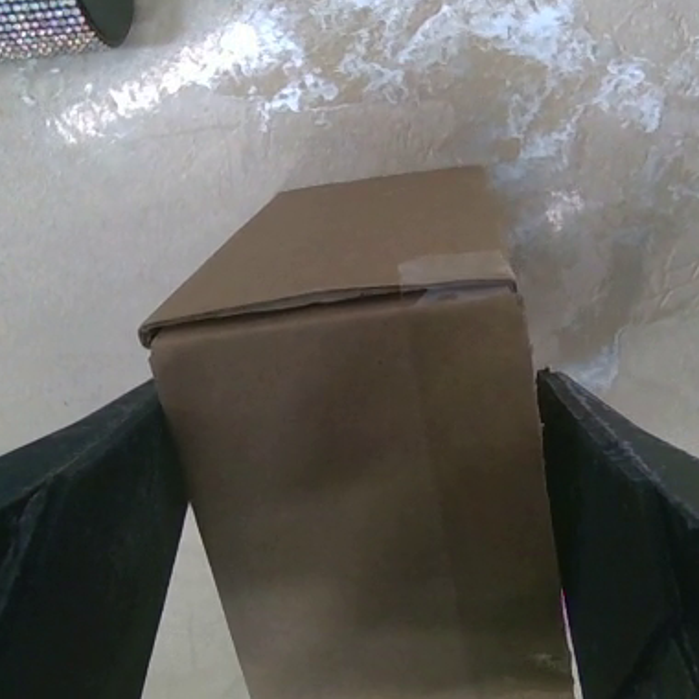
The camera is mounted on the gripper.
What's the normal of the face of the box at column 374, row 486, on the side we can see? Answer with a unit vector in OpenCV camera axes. [-0.11, 0.37, -0.92]
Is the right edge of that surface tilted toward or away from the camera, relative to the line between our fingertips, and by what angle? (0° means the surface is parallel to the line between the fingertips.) 3° toward the camera
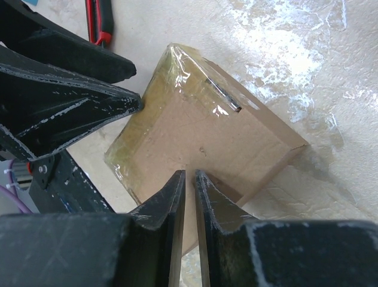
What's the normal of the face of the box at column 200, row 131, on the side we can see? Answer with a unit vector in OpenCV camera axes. [-0.57, 0.03, -0.82]
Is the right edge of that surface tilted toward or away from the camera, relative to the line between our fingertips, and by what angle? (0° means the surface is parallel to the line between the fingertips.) 34° toward the camera
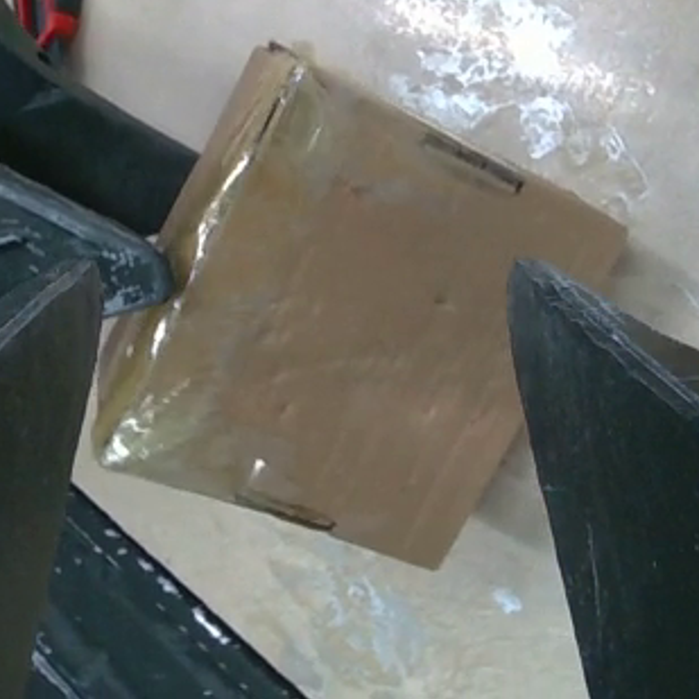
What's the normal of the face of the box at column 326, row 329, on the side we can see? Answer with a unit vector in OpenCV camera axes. [0.32, 0.44, -0.84]
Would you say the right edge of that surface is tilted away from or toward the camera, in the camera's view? away from the camera
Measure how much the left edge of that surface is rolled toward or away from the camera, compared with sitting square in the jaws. 16° toward the camera
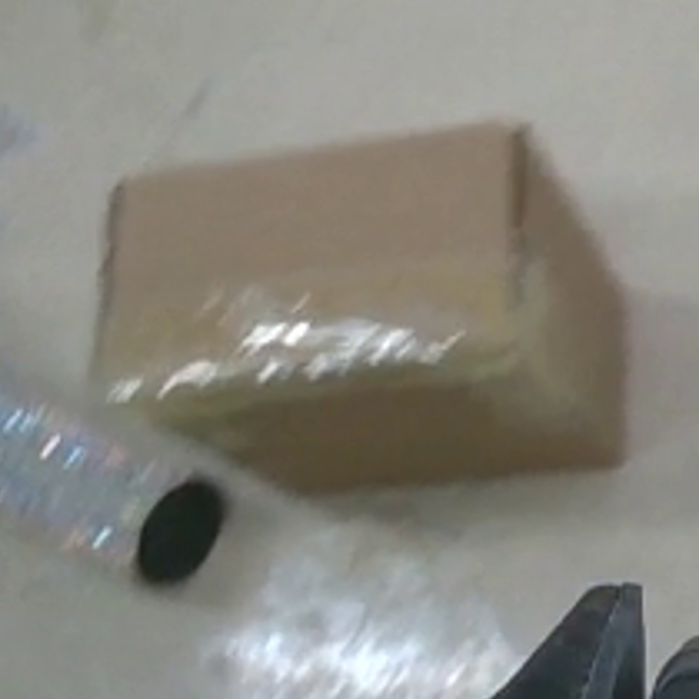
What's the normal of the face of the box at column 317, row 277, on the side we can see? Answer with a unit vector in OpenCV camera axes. [-0.42, -0.38, -0.83]
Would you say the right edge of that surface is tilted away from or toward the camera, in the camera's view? toward the camera
